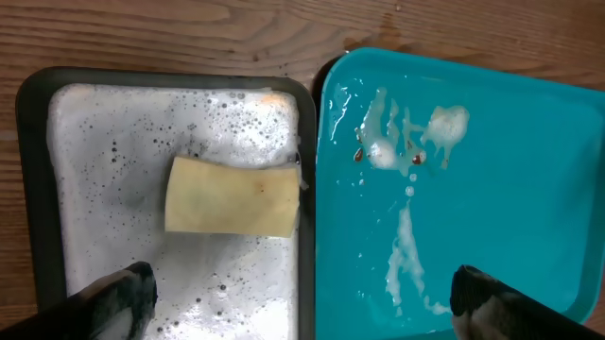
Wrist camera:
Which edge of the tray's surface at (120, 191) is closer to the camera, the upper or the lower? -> The upper edge.
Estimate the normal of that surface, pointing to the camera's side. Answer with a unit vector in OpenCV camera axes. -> x=0.30, y=0.11, z=-0.95
